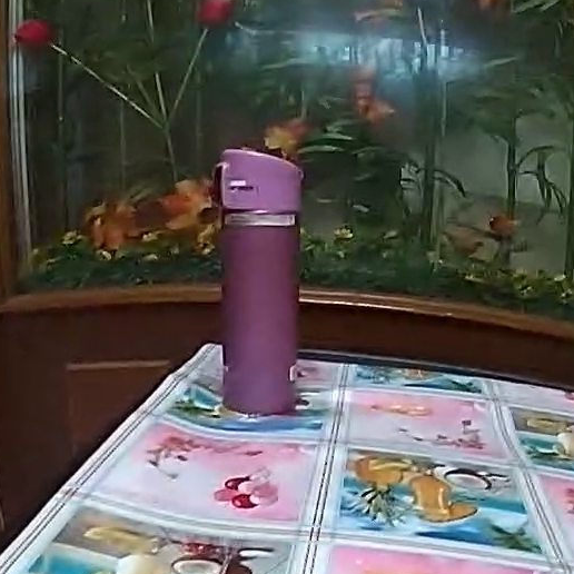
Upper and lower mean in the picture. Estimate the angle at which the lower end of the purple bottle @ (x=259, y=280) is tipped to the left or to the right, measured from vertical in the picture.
Right by 1°
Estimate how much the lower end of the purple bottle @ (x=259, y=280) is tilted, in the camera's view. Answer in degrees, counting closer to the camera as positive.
-8
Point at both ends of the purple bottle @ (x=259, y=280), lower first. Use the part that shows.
(x=261, y=413) and (x=255, y=149)
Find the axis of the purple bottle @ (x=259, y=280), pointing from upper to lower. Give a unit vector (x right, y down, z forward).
x=0.00, y=0.99, z=0.15
